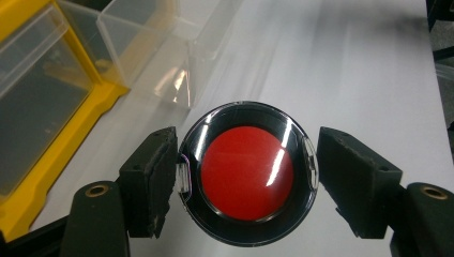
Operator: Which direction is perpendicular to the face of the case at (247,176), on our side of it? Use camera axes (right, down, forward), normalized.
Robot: [0.02, -0.22, -0.98]
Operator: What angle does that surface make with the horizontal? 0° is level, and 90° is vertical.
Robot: 16°
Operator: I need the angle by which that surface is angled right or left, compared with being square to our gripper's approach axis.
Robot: right by 1°
